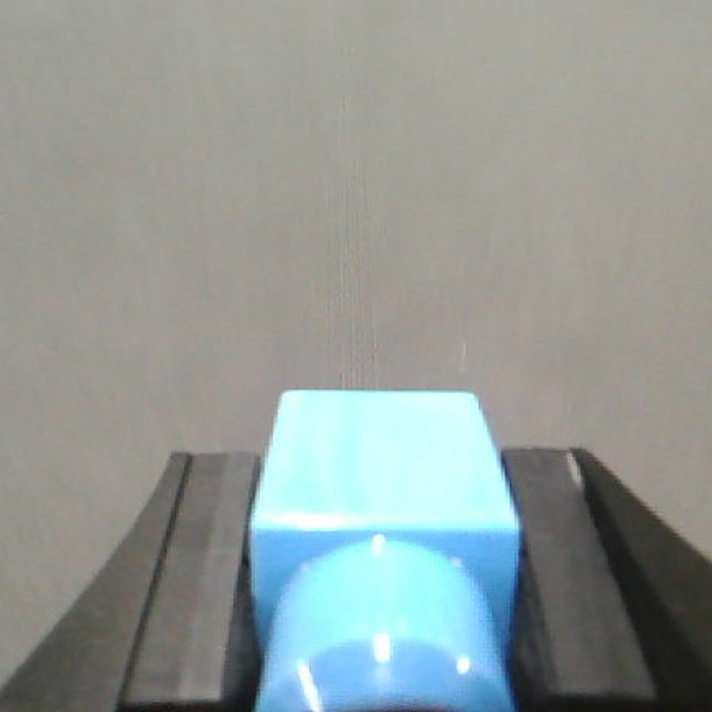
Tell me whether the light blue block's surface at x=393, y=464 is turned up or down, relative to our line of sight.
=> Up.
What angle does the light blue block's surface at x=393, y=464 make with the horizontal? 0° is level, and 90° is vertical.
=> 22°.
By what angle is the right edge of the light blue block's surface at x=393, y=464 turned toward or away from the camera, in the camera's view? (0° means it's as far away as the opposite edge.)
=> 4° away.
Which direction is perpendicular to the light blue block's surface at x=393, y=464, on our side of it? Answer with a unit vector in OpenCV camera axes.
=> x=0.02, y=-0.88, z=-0.48
